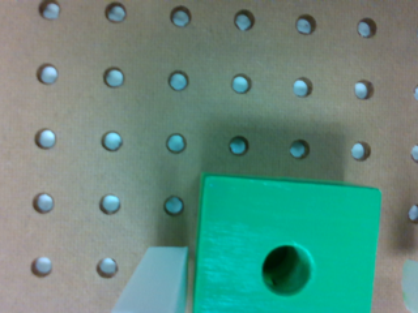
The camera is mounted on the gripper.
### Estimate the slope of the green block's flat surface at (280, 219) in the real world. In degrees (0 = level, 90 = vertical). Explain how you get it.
Normal (right, down, forward): (0.03, 0.03, -1.00)
Up: (0.07, 0.03, -1.00)
Result: 2°.

